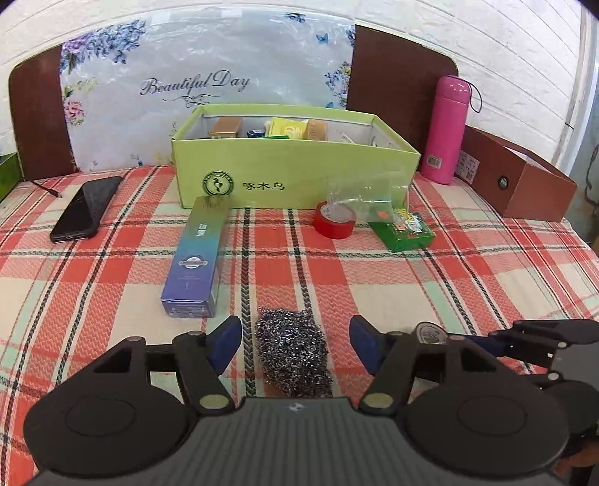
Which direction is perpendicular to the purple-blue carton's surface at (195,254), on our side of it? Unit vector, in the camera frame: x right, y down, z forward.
x=0.08, y=-0.75, z=-0.65
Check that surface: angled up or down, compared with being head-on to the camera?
up
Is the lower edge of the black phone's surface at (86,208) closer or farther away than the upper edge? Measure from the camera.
closer
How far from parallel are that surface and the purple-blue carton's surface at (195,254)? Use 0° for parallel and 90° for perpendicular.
3 degrees
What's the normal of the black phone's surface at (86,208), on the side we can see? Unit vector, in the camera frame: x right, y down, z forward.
x=0.11, y=-0.76, z=-0.63
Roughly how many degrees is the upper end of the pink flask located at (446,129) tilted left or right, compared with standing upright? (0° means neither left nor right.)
left by 6 degrees
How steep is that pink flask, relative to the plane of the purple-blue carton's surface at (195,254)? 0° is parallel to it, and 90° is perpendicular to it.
83 degrees
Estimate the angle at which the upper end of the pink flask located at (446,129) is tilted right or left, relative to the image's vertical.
right by 11 degrees
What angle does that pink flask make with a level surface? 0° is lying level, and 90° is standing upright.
83 degrees
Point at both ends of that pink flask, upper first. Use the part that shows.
(455,76) and (434,182)
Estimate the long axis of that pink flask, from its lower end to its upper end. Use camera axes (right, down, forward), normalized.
x=0.05, y=-0.82, z=-0.57
